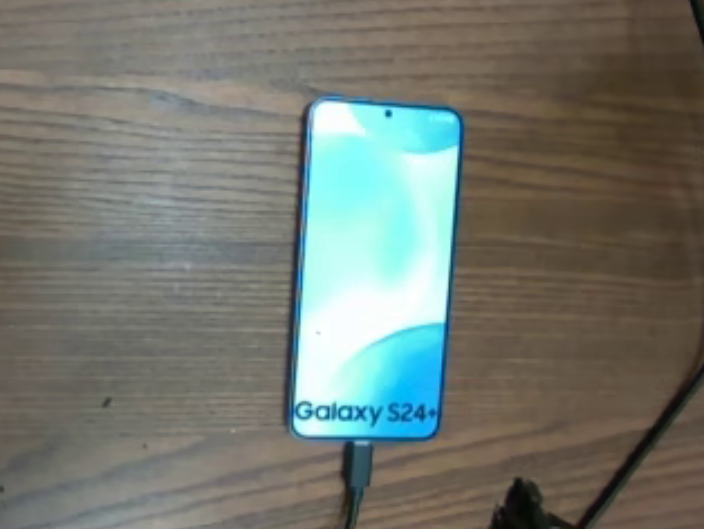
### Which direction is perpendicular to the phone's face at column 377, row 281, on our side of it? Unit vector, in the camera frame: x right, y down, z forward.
[0.37, 0.05, -0.93]

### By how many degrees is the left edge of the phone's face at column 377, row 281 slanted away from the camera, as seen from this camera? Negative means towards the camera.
-24

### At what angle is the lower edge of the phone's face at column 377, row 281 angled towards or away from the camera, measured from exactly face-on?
Away by 5°.

